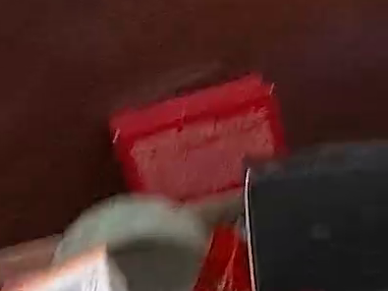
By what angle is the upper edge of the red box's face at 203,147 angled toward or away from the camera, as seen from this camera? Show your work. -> Normal (right, down, forward): [0.22, 0.27, -0.94]
Result: 16 degrees toward the camera
